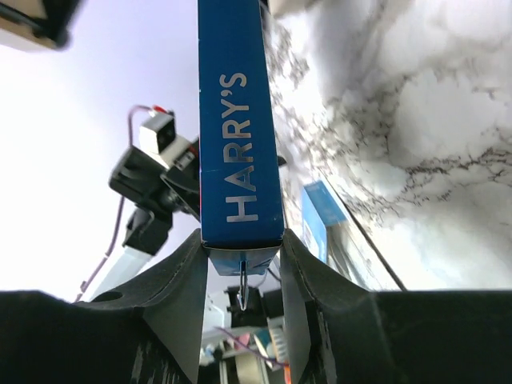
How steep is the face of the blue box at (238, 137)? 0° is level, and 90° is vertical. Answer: 90 degrees.
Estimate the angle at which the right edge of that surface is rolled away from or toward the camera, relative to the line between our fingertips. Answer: 3 degrees away from the camera.
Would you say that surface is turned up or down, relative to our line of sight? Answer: Up.
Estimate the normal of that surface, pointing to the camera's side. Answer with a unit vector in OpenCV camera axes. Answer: x=0.04, y=-0.32, z=-0.95
